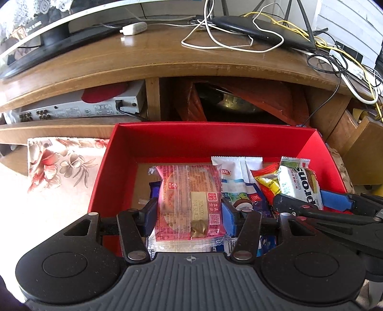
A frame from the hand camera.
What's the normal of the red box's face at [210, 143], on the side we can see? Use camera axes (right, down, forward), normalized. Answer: [0.03, 0.72, -0.70]
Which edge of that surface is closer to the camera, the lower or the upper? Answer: Upper.
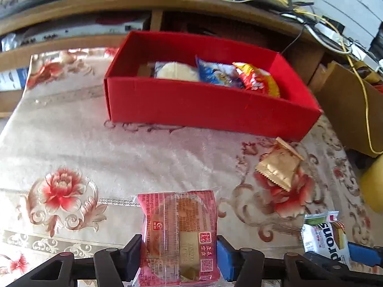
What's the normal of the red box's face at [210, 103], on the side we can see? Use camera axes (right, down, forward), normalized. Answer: [0.04, 0.75, -0.66]
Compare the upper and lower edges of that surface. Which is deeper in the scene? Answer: Lower.
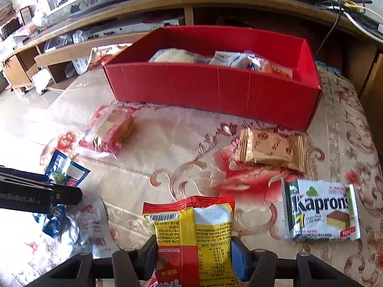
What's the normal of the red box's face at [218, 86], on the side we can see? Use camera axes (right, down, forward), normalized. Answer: [-0.35, 0.72, -0.60]
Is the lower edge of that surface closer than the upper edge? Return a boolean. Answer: False
